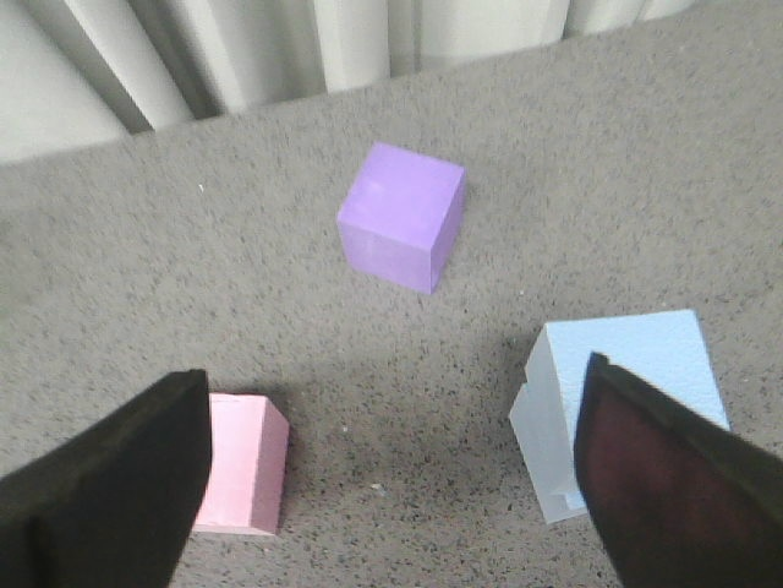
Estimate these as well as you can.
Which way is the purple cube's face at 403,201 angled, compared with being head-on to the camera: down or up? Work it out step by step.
Normal (right, down, forward): x=-0.05, y=-0.41, z=-0.91
Result: Up
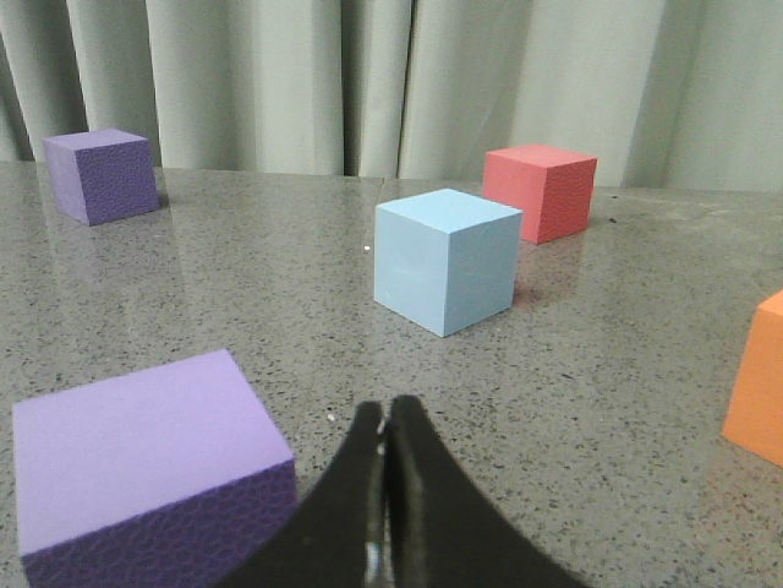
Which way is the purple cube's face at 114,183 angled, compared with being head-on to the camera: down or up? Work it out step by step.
Normal (right, down, forward): x=0.77, y=0.28, z=-0.58
Result: Down
